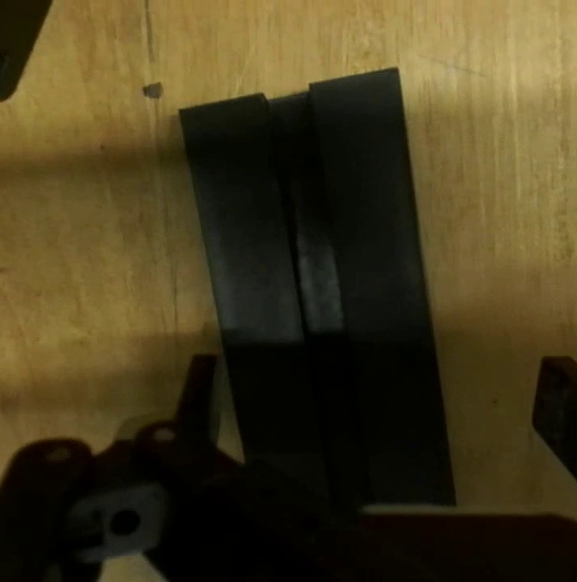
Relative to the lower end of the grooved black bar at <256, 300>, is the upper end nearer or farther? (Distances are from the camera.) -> nearer
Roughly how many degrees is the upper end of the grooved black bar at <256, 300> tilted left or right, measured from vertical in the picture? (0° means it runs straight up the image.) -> 10° left
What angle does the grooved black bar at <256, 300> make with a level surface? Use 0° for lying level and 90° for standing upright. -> 1°
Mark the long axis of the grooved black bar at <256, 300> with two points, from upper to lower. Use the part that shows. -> <222, 101> and <289, 500>
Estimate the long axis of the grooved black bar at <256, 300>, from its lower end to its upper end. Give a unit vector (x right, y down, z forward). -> x=-0.15, y=-0.98, z=-0.15
